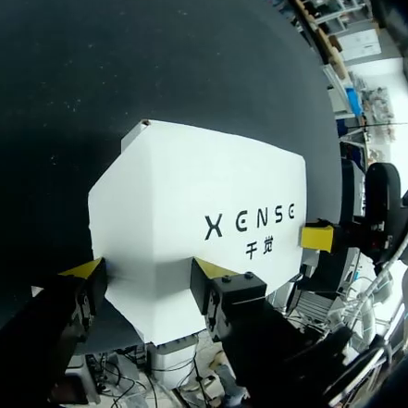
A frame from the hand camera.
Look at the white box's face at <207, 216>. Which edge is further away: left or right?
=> The right edge.
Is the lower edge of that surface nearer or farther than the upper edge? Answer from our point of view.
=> Farther.
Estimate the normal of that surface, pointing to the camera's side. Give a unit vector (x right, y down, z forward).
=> (0.62, 0.08, -0.78)
